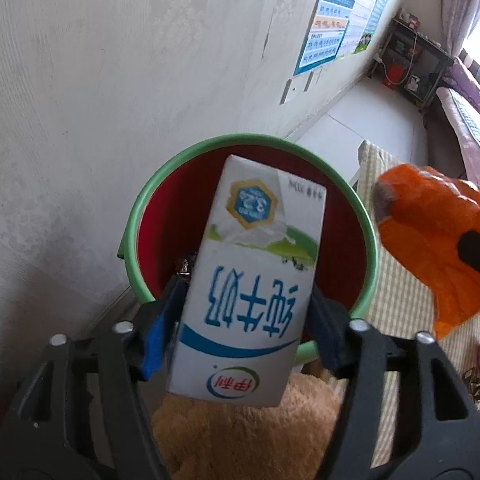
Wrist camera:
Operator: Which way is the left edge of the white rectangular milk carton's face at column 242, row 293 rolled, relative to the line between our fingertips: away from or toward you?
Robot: toward
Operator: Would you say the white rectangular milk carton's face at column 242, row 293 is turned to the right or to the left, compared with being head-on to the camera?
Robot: right
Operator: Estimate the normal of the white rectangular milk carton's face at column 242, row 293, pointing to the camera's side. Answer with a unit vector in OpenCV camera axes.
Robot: [0.18, -0.19, -0.97]
